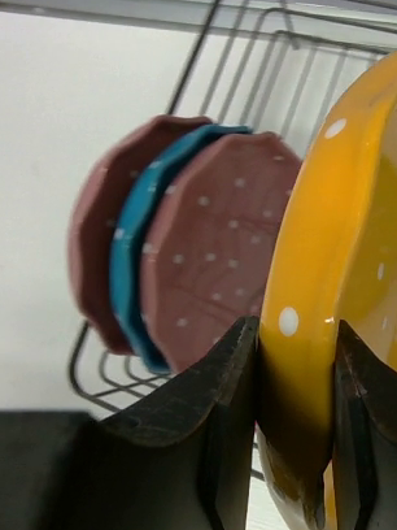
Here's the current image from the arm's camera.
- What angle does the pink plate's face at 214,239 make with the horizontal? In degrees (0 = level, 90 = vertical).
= 70 degrees
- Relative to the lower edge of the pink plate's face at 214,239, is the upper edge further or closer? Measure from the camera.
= closer
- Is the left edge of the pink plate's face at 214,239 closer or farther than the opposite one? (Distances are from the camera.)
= closer
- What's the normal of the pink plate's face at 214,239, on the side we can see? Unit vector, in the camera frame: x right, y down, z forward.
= [0.69, 0.20, -0.70]
